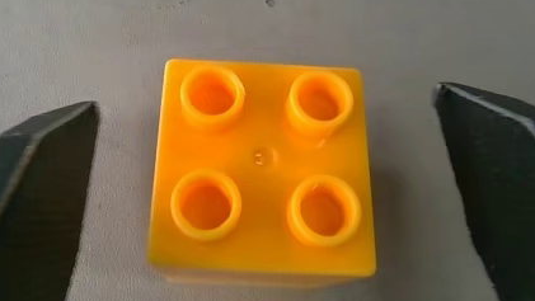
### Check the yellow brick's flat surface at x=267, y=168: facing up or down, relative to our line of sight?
Up

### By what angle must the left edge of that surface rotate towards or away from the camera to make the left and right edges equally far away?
Turn it away from the camera by 6 deg

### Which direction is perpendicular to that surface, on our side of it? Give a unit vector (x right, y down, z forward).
x=0.10, y=-0.29, z=-0.95

